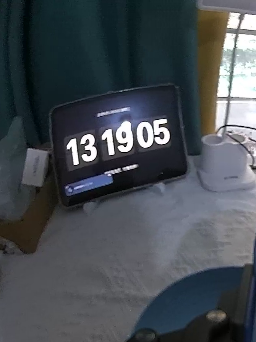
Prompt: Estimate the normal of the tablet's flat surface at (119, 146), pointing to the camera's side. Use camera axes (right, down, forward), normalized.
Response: [0.02, -0.03, -1.00]

